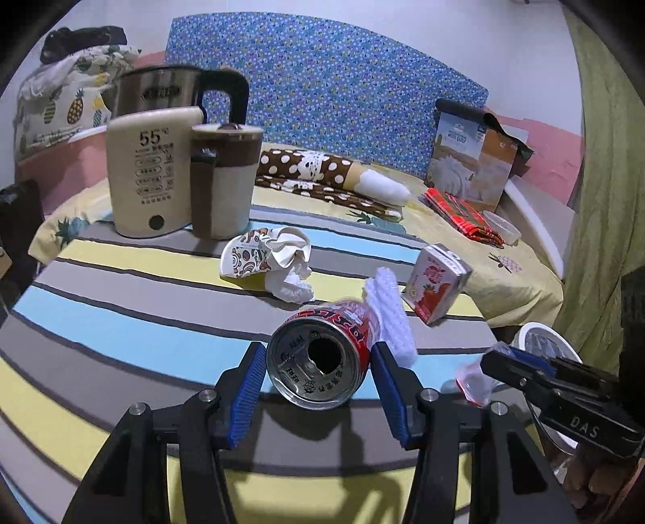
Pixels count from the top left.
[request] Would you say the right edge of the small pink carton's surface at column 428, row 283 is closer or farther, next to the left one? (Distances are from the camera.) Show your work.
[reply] Normal (right, down, forward): [-0.87, 0.15, -0.47]
Result: closer
